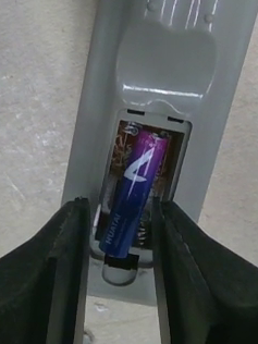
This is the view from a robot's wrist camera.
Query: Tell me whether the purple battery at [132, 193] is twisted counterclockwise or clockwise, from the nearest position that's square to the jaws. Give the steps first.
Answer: Ends: upper [153, 131]; lower [111, 256]
Axis, lower to upper (right, down, forward): [0.30, -0.91, -0.28]
Fingers: [0.00, -0.81, 0.59]
Result: clockwise
